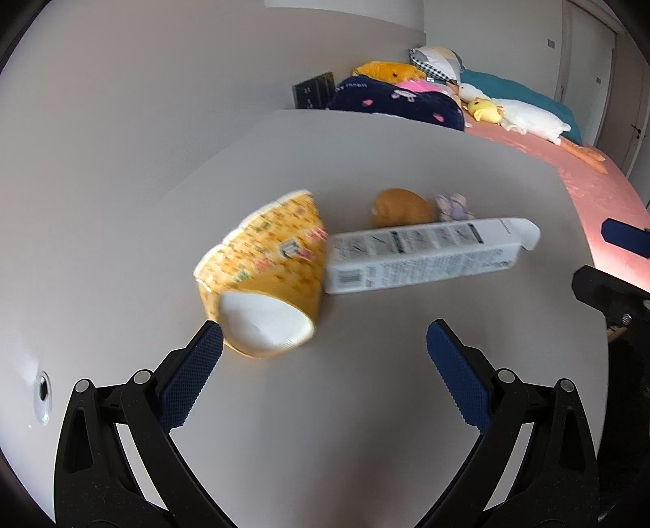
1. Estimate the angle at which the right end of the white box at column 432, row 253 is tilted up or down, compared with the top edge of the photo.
8° up
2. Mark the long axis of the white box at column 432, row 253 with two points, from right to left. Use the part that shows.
column 540, row 237 and column 321, row 268
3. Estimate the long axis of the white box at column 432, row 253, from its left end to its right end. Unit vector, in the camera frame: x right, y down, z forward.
x=0.99, y=-0.13, z=-0.02
